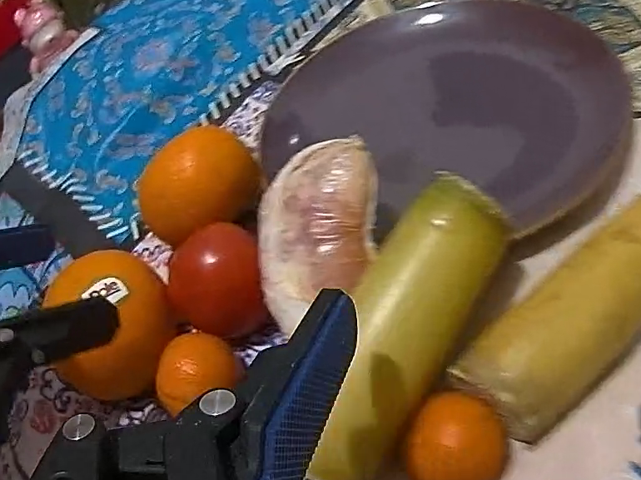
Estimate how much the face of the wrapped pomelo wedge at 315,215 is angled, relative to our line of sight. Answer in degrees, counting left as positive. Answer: 5
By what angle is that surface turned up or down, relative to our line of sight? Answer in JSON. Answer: {"direction": "up", "degrees": 16}
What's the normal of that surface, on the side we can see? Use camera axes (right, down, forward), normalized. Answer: x=-0.09, y=-0.22, z=-0.97
